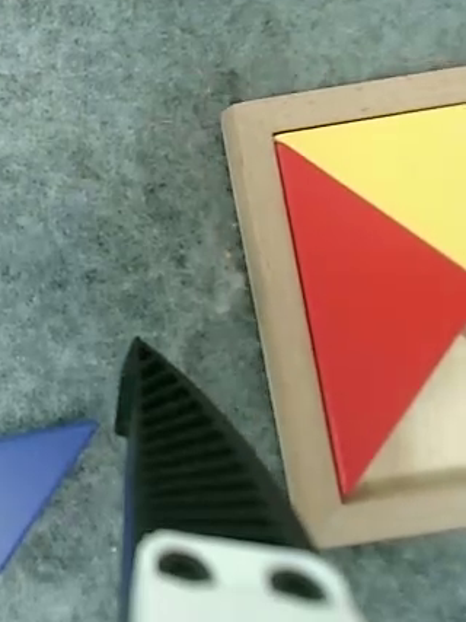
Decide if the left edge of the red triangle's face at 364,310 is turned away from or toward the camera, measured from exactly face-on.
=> Toward the camera.
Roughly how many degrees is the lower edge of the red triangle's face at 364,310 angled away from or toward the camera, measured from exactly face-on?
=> 1 deg toward the camera.
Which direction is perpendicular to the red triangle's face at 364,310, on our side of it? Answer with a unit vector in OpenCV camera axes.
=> [0.29, -0.01, -0.96]
